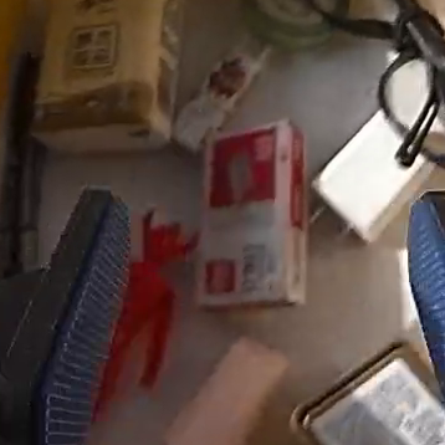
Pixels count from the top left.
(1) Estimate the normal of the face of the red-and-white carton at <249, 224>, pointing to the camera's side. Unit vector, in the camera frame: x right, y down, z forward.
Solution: (-0.51, -0.26, -0.82)
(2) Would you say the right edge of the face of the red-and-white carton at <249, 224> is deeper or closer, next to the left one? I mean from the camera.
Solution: Closer.
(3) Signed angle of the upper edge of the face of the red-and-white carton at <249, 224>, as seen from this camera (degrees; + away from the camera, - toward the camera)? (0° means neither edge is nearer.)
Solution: 17
